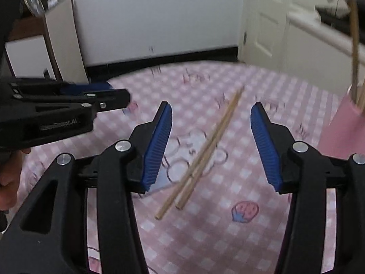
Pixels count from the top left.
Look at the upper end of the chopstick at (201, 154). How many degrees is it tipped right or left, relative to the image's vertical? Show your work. Ends: upper (243, 86); lower (156, 219)
Result: 33 degrees right
